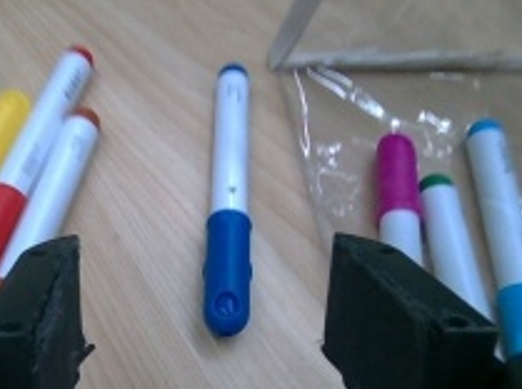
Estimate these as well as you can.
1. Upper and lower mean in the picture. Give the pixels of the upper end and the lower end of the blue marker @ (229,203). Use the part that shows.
(233,66) and (224,335)
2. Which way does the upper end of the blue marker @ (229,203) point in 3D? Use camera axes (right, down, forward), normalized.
(-0.01, -0.77, 0.64)
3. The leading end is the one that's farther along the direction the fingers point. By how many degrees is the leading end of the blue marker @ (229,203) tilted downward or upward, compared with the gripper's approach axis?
38 degrees up
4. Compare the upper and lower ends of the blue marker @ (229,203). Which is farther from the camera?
upper
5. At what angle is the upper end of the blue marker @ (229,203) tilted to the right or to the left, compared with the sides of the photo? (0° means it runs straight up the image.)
2 degrees right
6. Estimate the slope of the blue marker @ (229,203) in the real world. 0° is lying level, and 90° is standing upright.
2 degrees
